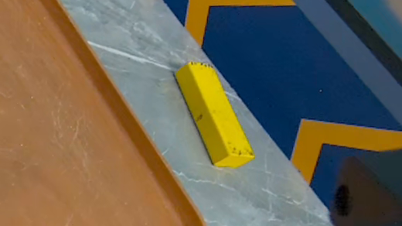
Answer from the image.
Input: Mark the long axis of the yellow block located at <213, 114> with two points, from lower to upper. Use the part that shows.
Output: <235, 168> and <192, 61>
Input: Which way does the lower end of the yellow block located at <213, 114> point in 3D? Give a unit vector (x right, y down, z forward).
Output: [0.34, 0.84, -0.42]
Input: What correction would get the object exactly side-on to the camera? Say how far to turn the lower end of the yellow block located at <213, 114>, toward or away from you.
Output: turn it 24° away from me
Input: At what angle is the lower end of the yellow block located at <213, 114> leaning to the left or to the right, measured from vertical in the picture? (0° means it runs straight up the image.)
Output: 22° right
